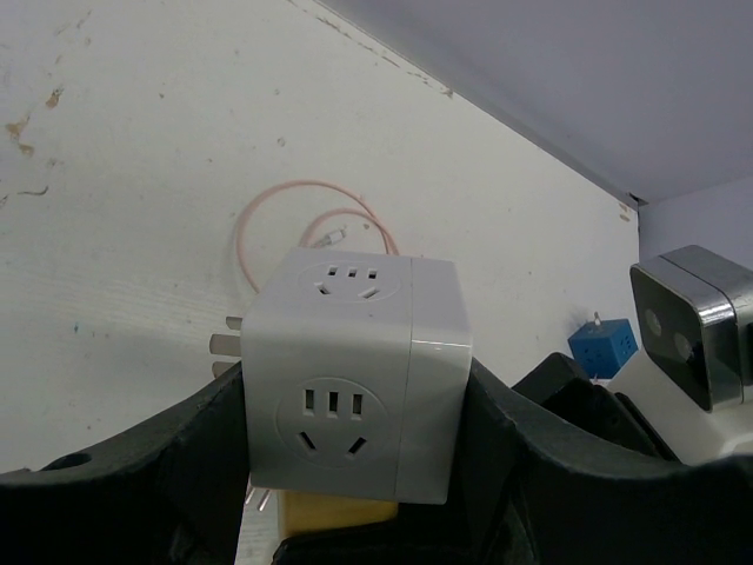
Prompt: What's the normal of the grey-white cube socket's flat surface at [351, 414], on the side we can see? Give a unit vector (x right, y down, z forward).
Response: [-0.06, 0.33, -0.94]

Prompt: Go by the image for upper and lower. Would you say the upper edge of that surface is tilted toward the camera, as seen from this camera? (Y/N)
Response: Y

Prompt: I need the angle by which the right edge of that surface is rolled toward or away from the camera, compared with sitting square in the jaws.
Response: 4 degrees toward

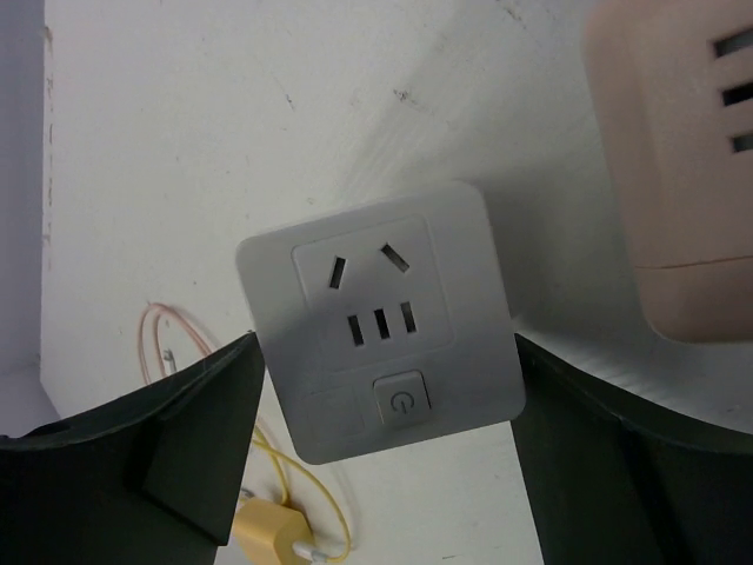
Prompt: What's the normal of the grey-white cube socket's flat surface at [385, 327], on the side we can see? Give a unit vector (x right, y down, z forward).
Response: [-0.03, 0.14, -0.99]

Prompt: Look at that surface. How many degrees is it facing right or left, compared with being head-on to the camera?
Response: 1 degree left

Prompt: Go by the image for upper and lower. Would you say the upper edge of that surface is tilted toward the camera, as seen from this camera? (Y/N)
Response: Y

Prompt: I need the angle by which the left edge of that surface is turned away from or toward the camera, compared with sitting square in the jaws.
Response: 0 degrees

